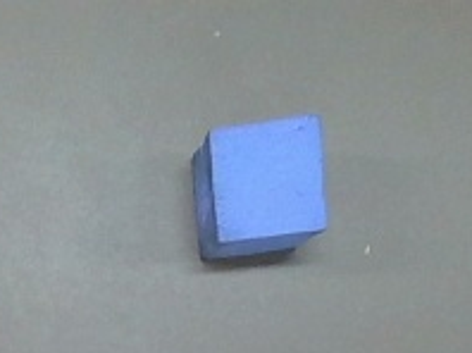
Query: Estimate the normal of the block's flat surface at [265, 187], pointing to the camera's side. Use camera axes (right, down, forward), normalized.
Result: (0.12, -0.17, -0.98)
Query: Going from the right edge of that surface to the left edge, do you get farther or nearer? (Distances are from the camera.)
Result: nearer
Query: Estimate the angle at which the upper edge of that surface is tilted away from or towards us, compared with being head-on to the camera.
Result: away by 9°
